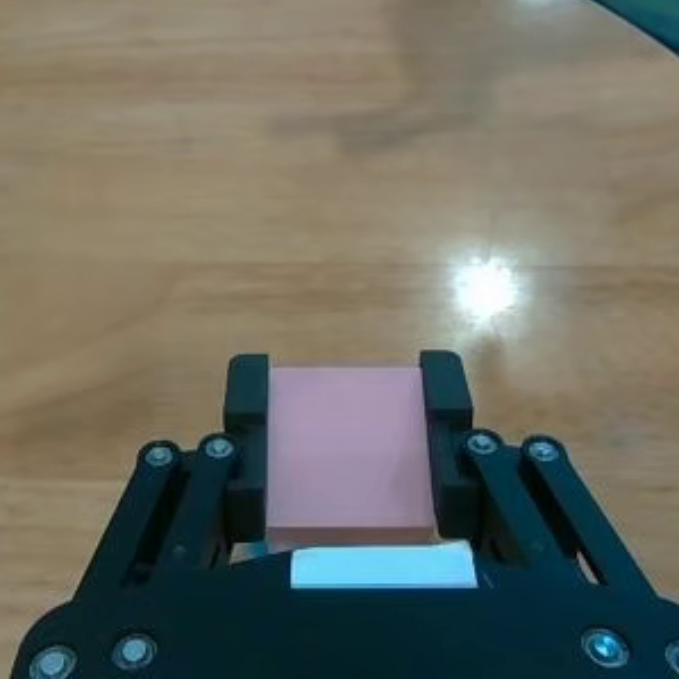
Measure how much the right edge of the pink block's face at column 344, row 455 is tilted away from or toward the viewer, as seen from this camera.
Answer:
Toward by 1°
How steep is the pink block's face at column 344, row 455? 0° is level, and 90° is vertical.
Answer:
5°
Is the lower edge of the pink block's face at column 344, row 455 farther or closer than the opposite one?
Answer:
Closer
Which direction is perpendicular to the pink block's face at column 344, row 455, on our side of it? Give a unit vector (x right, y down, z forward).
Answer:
x=-0.01, y=-0.55, z=-0.83
